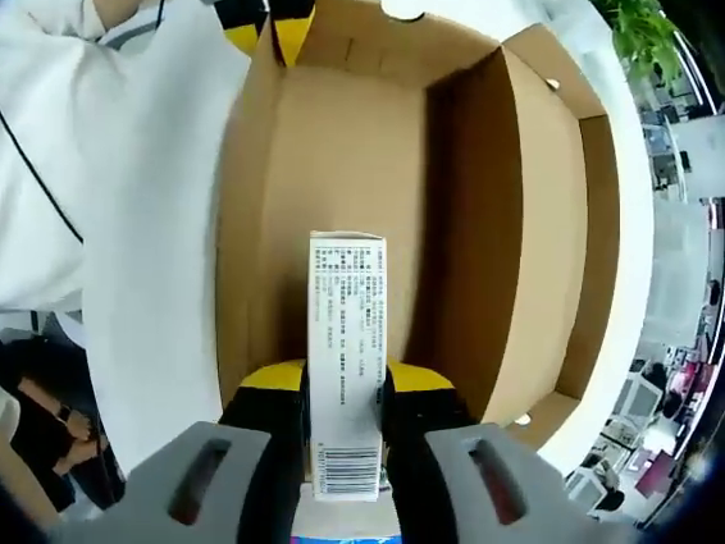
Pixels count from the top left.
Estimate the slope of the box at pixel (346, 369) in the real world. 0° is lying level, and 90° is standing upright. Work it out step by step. Ends: lower (346, 502); upper (344, 232)
Axis, upper to lower (right, down, forward): x=0.02, y=1.00, z=-0.04
Up: x=0.24, y=0.12, z=-0.96
Result: 10°
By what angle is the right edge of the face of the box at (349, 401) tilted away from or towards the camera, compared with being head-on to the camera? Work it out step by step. Normal (right, down, forward): x=0.12, y=-0.08, z=-0.99
Result: away by 4°
